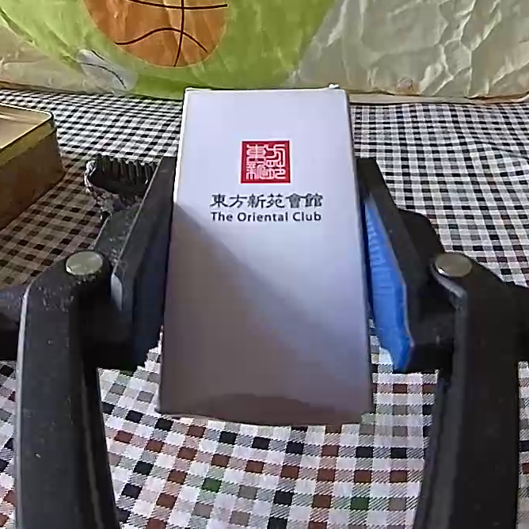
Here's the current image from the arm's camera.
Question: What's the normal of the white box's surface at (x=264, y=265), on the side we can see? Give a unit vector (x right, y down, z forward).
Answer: x=-0.04, y=-0.24, z=-0.97

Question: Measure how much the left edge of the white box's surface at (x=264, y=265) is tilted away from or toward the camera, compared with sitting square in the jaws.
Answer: away by 2°

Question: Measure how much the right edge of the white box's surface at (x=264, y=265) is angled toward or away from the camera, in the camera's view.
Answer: toward by 2°

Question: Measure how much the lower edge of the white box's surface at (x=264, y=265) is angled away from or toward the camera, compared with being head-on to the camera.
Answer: toward by 14°

